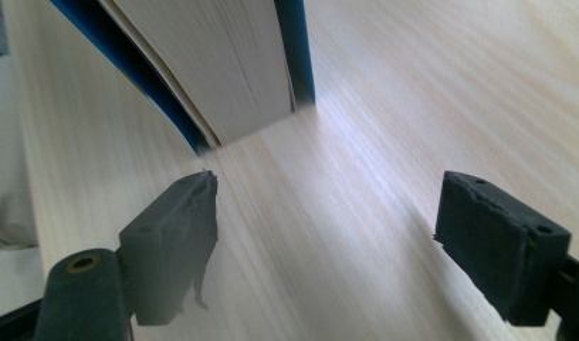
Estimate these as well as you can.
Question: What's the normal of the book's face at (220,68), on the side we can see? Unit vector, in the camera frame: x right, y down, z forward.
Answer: [0.44, 0.78, -0.44]

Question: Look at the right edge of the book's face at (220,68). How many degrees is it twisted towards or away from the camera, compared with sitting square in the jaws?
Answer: Away by 27 degrees

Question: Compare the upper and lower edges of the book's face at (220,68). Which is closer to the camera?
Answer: Upper

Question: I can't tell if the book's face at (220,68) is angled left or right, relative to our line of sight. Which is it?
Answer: Right

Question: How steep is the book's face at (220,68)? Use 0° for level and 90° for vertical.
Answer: 88 degrees

